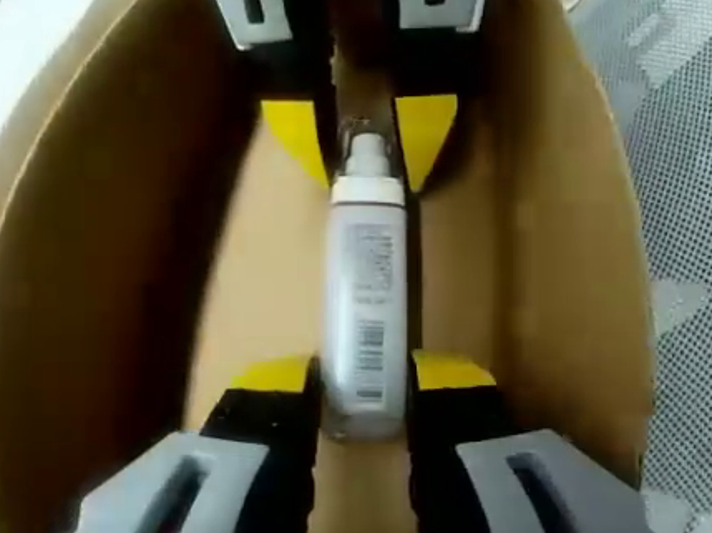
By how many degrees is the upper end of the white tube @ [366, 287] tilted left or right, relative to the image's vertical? 0°.
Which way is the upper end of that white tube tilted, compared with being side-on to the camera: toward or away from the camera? Away.
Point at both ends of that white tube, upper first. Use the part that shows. [366, 133] and [366, 439]
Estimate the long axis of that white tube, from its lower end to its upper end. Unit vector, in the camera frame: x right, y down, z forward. (0.01, -0.96, 0.28)
